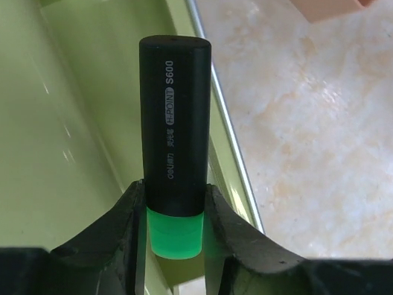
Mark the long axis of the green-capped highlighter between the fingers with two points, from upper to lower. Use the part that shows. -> (x=173, y=35) and (x=173, y=259)
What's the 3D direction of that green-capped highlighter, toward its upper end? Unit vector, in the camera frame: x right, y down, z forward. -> x=0.03, y=-0.90, z=-0.44
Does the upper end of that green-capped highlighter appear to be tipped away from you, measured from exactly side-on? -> no
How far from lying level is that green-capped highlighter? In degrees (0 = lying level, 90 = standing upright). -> 12 degrees
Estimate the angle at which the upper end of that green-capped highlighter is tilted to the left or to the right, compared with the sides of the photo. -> 0 degrees
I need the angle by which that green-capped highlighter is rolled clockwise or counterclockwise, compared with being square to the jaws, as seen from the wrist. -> 0 degrees
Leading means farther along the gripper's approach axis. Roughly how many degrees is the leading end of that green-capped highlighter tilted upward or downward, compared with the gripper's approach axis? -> 67 degrees upward
